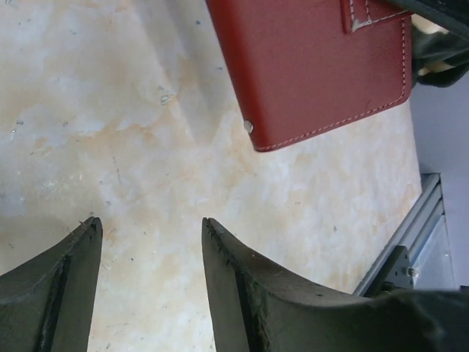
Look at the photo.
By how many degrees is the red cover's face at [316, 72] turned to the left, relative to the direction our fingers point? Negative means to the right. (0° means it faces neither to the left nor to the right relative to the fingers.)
1

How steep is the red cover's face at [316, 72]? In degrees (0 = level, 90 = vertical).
44°

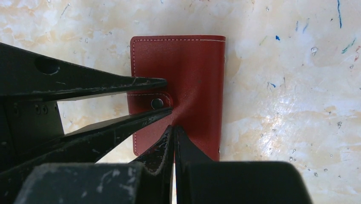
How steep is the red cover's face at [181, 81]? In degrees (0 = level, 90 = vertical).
1°

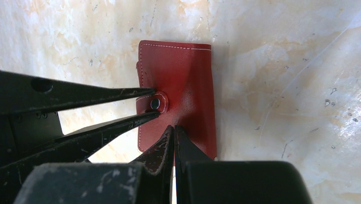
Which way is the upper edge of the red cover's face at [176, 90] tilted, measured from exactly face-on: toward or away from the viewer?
toward

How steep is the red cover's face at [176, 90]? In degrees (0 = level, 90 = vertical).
1°

